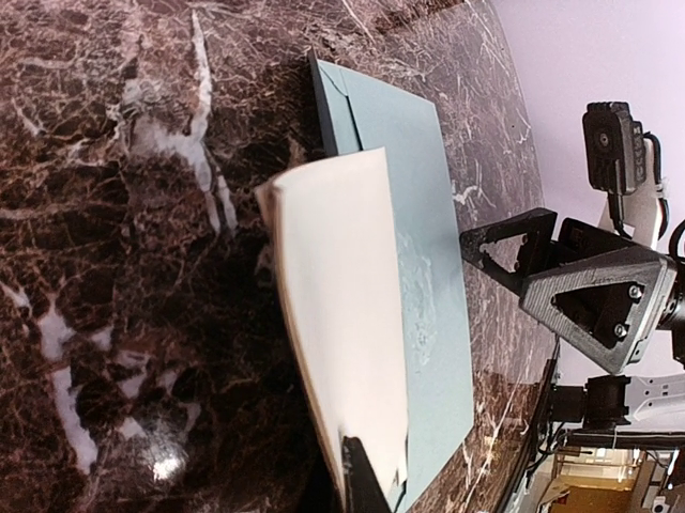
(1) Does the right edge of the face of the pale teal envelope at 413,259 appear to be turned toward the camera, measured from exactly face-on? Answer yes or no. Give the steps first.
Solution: Normal (right, down, forward): [0.78, -0.07, -0.62]
Result: no
